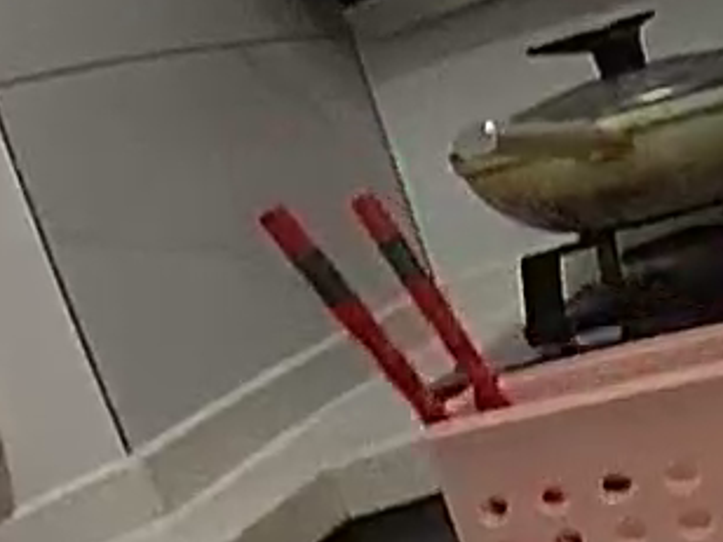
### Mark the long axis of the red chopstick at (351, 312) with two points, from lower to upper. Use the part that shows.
(436, 418) and (265, 208)

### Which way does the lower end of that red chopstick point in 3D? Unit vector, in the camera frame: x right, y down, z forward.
(0.61, 0.78, -0.15)

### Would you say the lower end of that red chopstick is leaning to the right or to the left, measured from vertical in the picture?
to the right

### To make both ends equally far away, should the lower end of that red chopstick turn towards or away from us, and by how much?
turn it away from us by 8 deg

